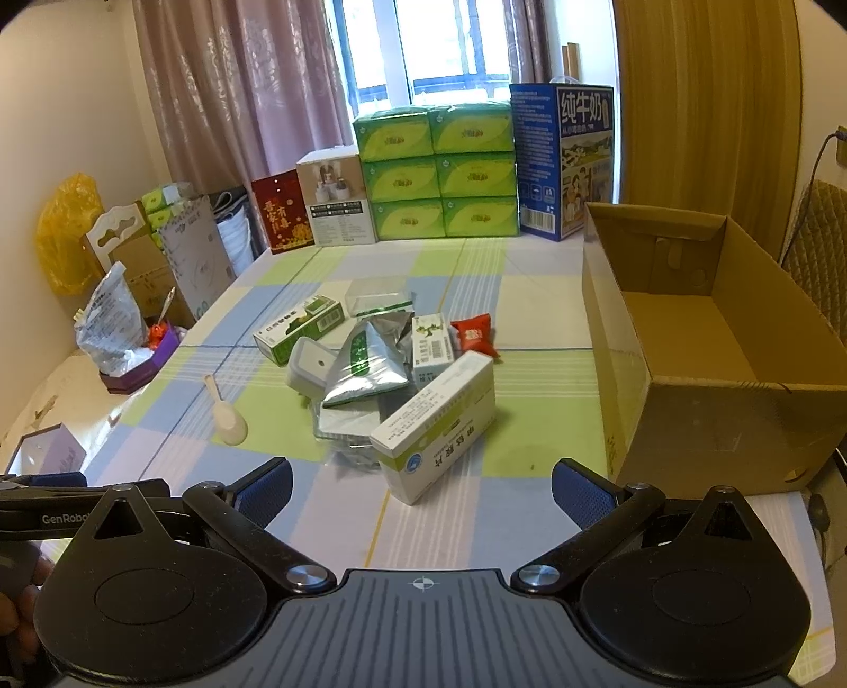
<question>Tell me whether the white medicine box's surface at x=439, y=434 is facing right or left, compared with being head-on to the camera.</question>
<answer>right</answer>
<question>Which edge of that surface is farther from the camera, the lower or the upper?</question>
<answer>lower</answer>
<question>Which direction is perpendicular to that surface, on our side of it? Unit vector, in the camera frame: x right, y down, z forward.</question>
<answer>x=0.72, y=0.26, z=-0.64</answer>
